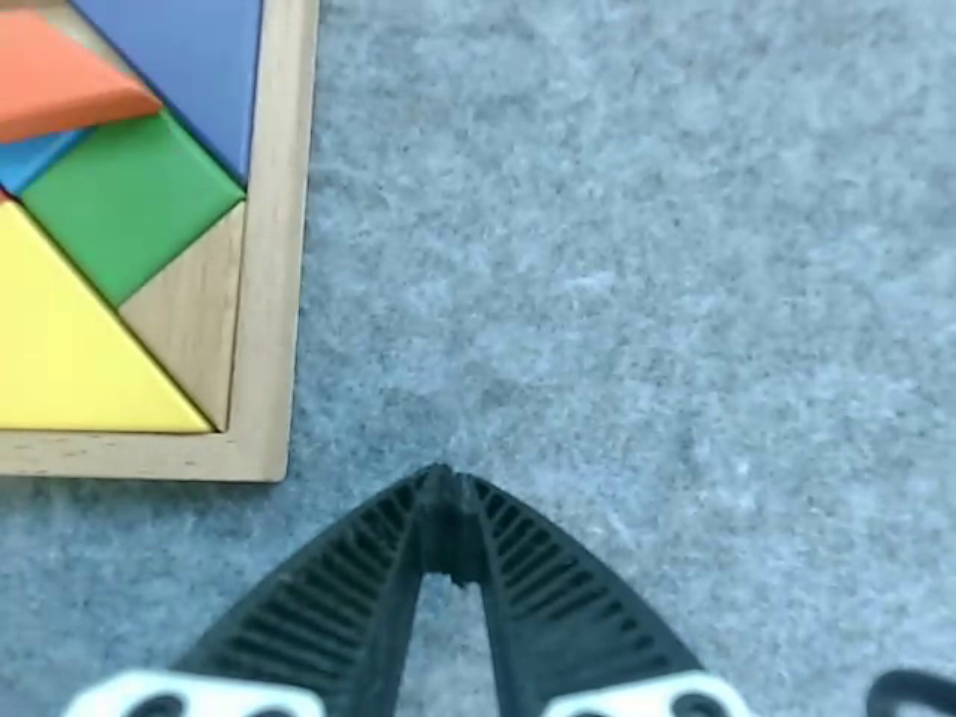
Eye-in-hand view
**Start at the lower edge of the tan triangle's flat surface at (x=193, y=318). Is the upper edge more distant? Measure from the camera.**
Yes.

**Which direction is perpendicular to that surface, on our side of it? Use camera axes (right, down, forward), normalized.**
x=-0.04, y=-0.15, z=-0.99

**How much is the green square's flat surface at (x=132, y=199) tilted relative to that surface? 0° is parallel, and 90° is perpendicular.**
1°.

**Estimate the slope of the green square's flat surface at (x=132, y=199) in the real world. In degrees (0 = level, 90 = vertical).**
1°.

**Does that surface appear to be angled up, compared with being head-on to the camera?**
Yes.

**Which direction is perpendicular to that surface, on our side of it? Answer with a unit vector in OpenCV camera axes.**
x=-0.06, y=-0.15, z=-0.99

